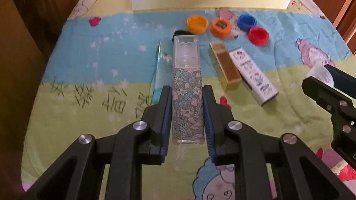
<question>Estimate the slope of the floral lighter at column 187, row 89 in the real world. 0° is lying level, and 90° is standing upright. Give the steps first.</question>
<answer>Ends: lower column 188, row 143; upper column 186, row 35
Axis, upper to lower (right, down, forward): x=-0.01, y=0.96, z=-0.29
Up: x=0.04, y=-0.42, z=-0.91
Result: 8 deg</answer>
